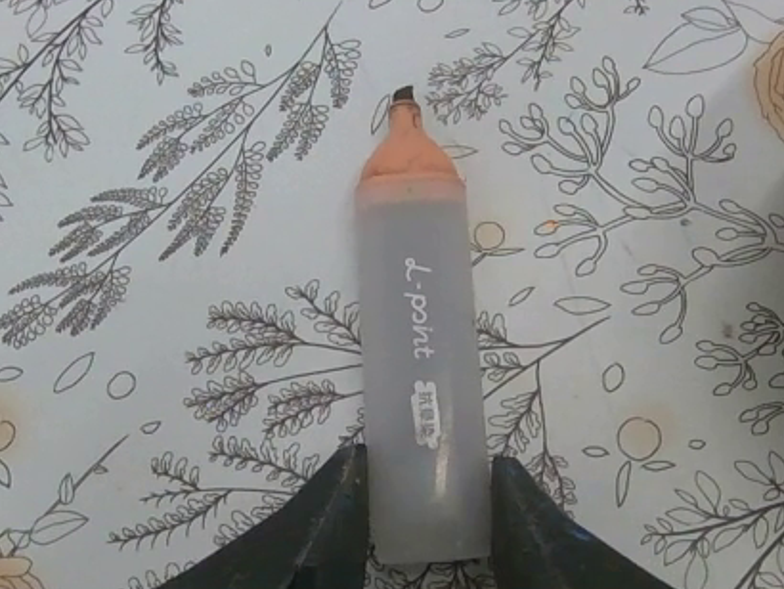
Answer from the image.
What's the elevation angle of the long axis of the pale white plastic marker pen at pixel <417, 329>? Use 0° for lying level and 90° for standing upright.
9 deg

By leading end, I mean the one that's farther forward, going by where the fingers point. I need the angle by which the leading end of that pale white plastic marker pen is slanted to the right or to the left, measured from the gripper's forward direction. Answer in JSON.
{"direction": "left", "degrees": 4}

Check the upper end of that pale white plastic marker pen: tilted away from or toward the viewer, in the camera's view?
away

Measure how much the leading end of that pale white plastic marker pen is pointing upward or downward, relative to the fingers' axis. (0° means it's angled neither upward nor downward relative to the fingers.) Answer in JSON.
{"direction": "up", "degrees": 35}

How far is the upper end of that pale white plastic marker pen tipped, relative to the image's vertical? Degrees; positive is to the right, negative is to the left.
-3

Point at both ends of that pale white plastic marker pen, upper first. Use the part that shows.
<405, 88> and <429, 561>

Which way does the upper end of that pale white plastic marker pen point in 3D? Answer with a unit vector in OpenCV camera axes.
[-0.04, -0.98, 0.20]

